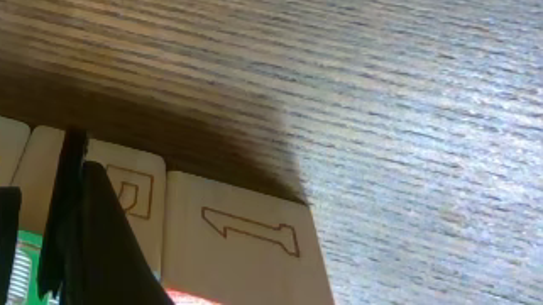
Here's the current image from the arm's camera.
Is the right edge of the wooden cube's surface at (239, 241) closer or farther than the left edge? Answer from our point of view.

farther

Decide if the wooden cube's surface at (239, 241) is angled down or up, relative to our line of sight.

up

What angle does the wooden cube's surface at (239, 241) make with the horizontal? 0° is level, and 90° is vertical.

88°

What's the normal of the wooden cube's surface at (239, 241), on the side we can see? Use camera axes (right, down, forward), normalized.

(0.37, -0.71, -0.59)

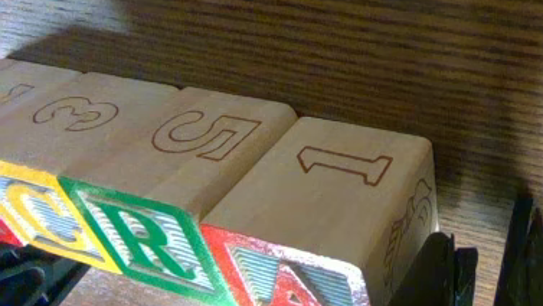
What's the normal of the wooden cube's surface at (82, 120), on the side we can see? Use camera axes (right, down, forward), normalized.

(-0.27, -0.75, -0.60)

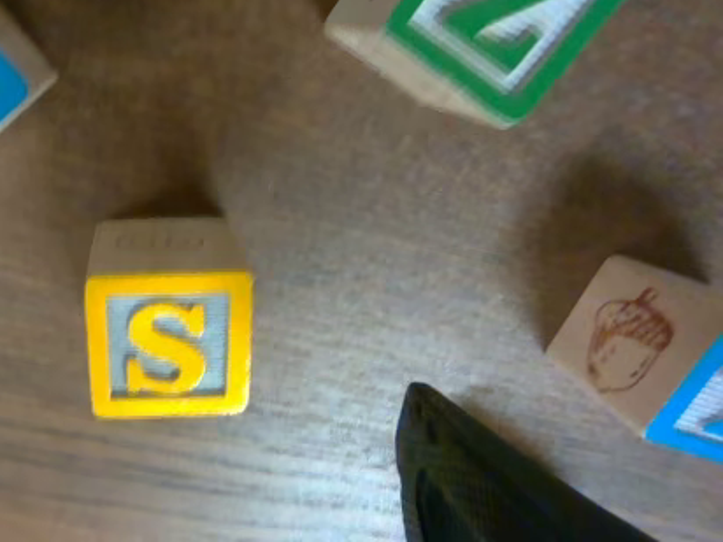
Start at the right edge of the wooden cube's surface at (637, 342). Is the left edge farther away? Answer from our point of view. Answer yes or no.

yes

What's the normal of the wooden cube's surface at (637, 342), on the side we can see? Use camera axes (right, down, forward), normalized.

(-0.85, -0.28, -0.45)

